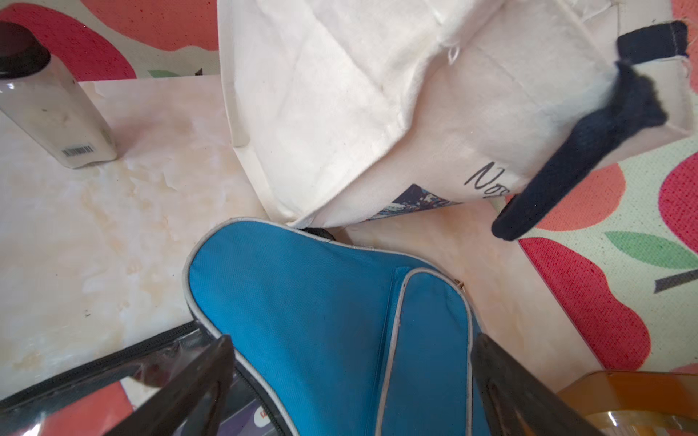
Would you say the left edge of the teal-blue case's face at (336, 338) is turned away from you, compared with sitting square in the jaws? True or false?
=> False.
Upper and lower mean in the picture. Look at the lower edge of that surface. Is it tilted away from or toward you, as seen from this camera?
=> Toward.
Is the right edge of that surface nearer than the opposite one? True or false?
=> False.
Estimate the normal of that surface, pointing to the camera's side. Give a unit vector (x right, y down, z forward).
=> [0.34, -0.52, -0.78]
